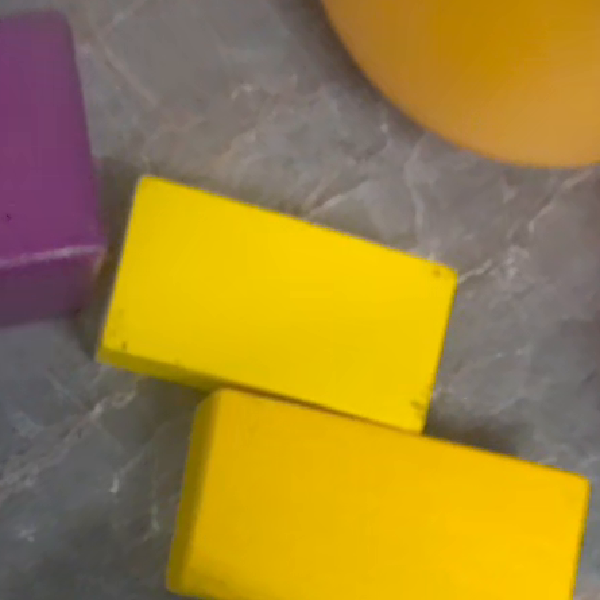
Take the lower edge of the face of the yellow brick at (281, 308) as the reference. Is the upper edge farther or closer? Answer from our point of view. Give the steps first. Normal (right, down, forward): [0.32, -0.21, -0.92]
Result: Farther.
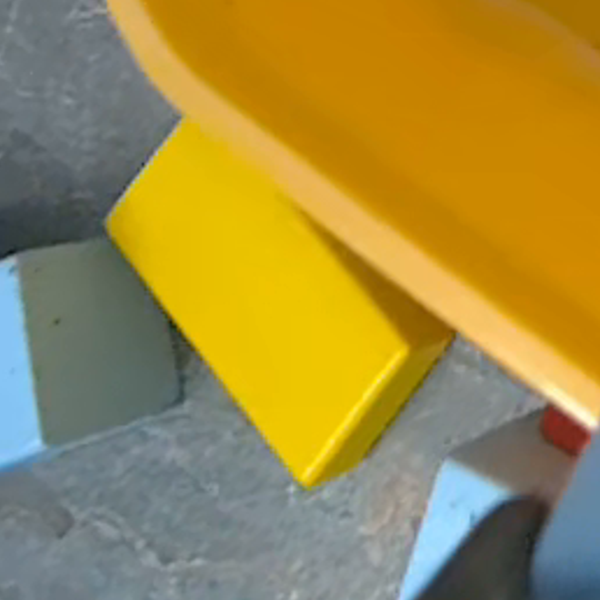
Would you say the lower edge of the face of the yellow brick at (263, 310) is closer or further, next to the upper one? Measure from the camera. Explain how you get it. Normal (right, down, forward): [-0.62, 0.13, -0.77]
Result: Further.
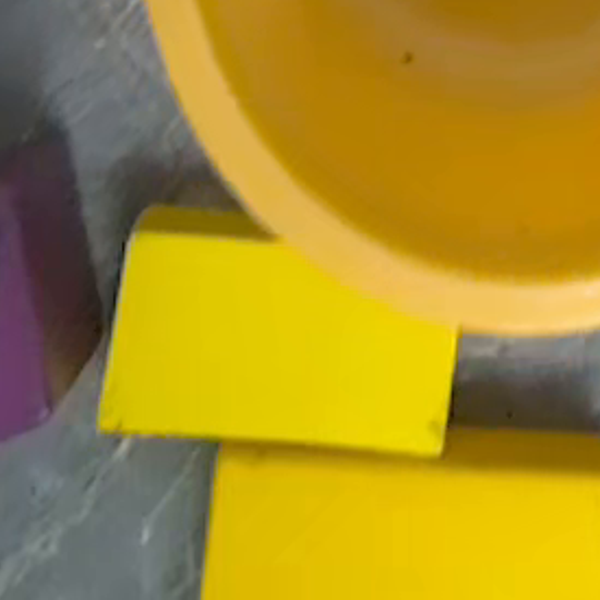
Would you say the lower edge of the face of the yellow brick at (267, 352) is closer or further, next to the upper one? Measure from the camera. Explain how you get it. Normal (right, down, forward): [-0.09, 0.30, -0.95]
Result: Further.
